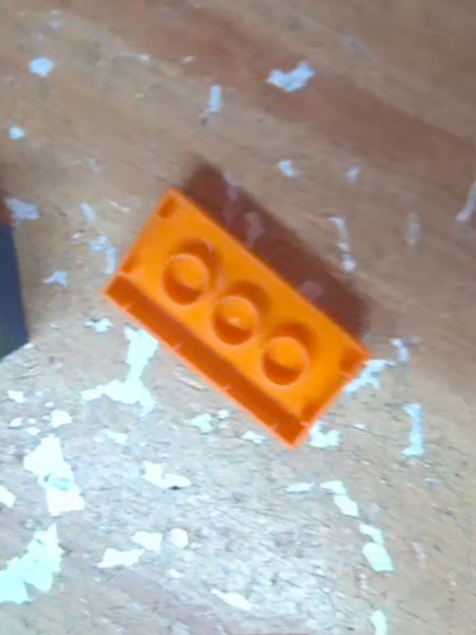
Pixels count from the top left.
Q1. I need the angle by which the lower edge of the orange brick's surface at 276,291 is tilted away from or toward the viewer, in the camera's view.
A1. 6° away from the viewer

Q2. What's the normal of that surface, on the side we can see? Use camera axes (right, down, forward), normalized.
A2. [-0.09, 0.14, -0.99]

